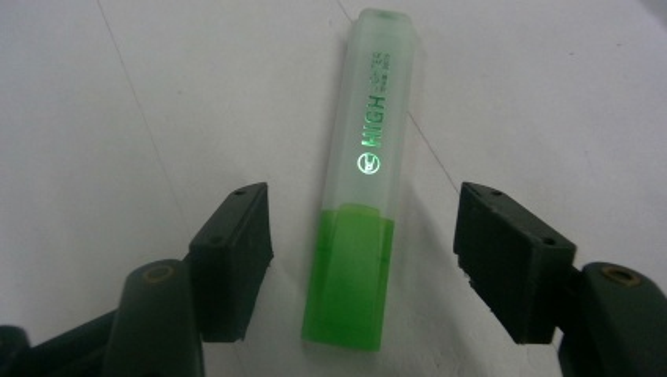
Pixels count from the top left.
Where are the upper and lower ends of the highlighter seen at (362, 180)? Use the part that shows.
(386, 10) and (339, 345)
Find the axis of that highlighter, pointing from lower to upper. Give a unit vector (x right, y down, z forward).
x=0.16, y=-0.94, z=0.31
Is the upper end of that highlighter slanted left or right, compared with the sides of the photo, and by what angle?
right by 8°
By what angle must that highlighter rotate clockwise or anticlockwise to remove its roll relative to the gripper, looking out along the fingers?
turn it anticlockwise by 11°
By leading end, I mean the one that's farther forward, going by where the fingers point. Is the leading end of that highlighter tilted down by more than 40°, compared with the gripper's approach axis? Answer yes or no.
no
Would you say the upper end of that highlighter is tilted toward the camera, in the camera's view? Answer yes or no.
no
